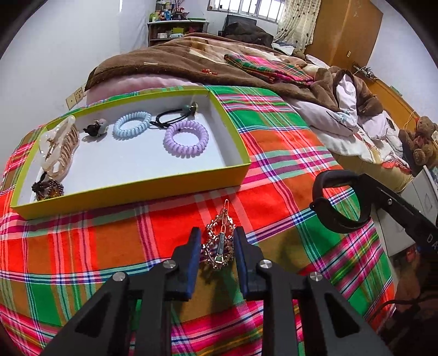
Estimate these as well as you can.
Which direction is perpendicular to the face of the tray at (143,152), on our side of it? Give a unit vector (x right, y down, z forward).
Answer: (0.15, -0.58, -0.80)
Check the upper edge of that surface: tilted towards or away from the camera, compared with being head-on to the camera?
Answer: Away.
